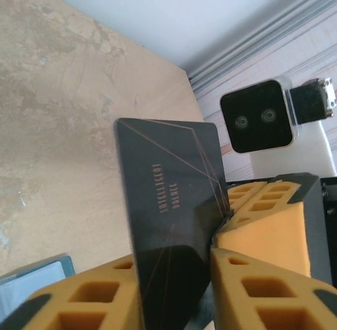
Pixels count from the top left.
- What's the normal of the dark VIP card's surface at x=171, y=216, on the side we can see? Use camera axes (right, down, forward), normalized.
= x=0.77, y=-0.11, z=-0.63
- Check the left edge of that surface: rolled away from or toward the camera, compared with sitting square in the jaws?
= toward
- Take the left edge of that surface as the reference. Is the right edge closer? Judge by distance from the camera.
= no
